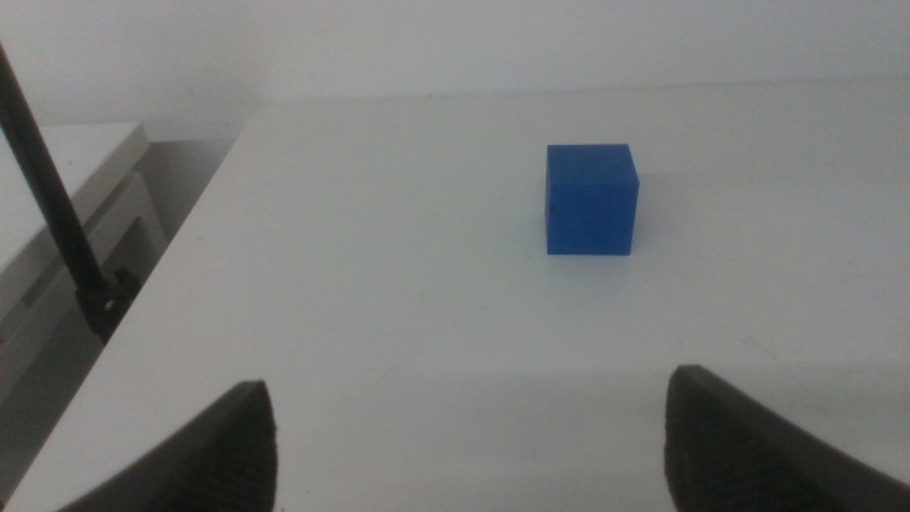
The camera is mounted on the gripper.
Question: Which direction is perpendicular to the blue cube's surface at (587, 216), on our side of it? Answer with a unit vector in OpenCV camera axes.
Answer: (-0.11, 0.63, -0.77)

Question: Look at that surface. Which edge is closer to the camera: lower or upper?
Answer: the upper edge

